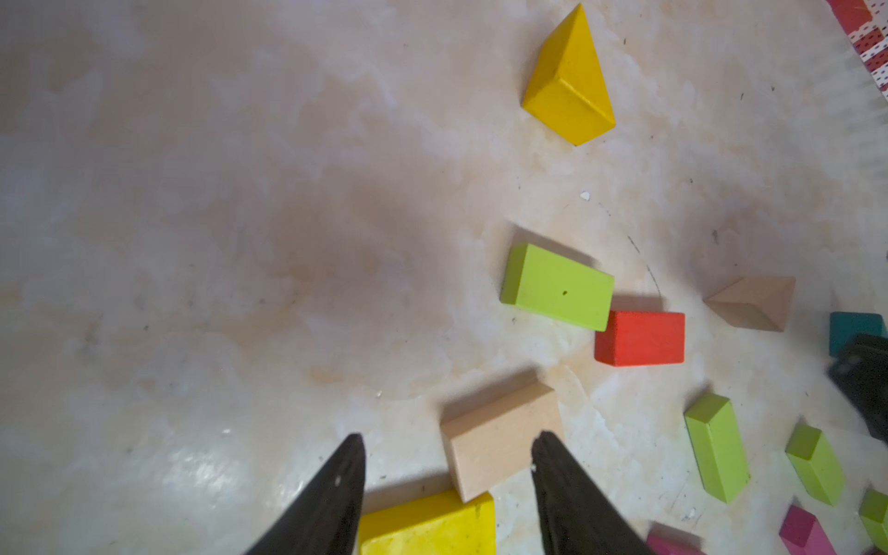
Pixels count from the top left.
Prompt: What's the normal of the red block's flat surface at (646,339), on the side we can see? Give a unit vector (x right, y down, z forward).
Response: [0.36, 0.00, -0.93]

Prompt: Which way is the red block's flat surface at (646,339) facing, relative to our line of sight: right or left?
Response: Right

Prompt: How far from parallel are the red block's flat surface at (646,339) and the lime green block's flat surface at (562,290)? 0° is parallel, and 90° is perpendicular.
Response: 1 degree

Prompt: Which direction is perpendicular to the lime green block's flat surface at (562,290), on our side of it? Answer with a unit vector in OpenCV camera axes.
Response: [0.34, -0.01, -0.94]

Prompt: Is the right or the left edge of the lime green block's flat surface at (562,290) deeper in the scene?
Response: Right

